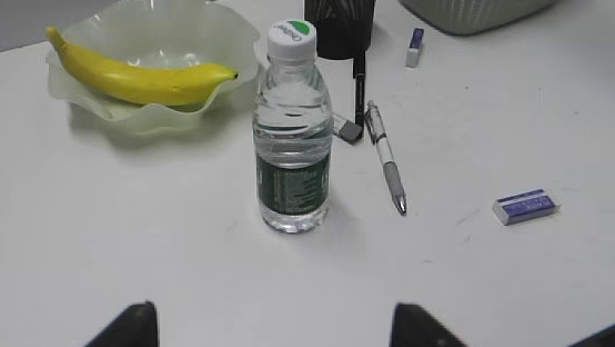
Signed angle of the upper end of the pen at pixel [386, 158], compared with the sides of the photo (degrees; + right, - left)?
-18

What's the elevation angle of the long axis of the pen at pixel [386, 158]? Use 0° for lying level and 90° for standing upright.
0°.

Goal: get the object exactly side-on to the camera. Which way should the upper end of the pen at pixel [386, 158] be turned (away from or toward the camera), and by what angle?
Turn it toward the camera by 44°.

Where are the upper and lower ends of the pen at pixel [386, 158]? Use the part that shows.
[367, 101] and [405, 215]

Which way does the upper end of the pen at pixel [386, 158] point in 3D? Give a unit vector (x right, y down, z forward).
[-0.13, -0.70, 0.70]

